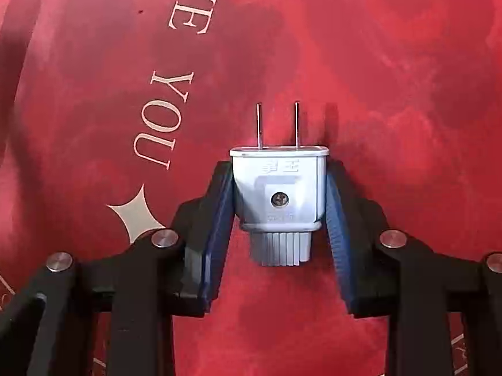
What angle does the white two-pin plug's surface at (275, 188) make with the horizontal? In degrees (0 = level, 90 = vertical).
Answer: 2°
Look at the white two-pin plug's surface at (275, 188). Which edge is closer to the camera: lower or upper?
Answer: the upper edge
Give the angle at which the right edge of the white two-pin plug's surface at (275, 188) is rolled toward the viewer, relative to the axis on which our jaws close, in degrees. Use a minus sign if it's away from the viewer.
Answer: 3
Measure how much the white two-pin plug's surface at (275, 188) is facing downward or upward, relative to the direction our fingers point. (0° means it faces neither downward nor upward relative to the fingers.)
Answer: 23° upward
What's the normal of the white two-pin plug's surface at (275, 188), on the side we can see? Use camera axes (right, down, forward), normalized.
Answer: (-0.13, 0.16, -0.98)
